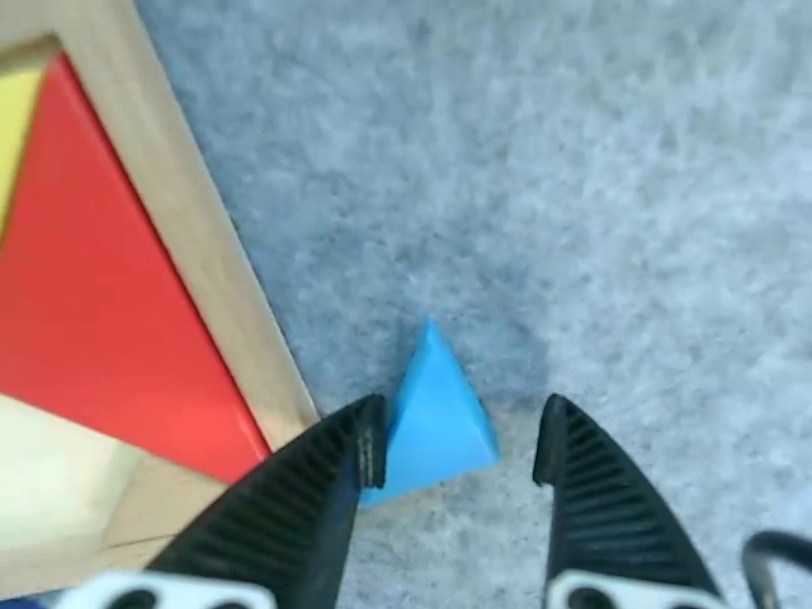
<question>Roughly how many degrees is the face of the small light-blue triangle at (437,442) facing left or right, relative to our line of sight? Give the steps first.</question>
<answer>Normal (right, down, forward): x=-0.05, y=0.44, z=-0.90
Result: 0 deg.</answer>
